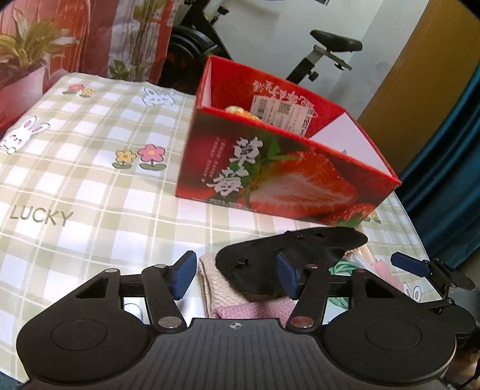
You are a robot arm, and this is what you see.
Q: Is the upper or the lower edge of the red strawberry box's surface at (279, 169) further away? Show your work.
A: Normal (right, down, forward): [0.05, 0.74, -0.67]
Result: the lower edge
